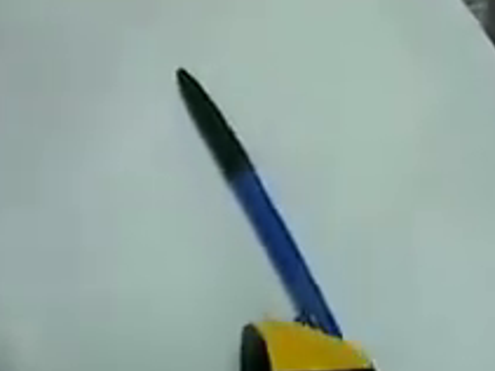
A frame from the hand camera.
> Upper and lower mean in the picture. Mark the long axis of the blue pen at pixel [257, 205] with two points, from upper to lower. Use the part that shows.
[179, 70] and [328, 342]
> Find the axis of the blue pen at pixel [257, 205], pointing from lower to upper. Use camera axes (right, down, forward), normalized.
[-0.47, -0.82, 0.31]
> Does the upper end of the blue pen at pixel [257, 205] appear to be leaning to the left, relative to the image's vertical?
yes
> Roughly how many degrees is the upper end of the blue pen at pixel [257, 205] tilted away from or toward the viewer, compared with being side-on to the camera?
away from the viewer by 17°
